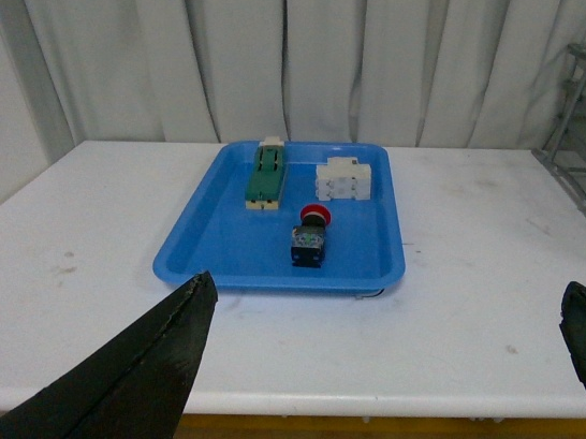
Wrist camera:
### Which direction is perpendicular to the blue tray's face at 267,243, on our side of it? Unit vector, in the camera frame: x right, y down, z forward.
x=-0.05, y=-0.81, z=-0.59

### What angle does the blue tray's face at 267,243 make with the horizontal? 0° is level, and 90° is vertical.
0 degrees

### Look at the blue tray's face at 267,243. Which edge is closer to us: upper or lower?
The lower edge

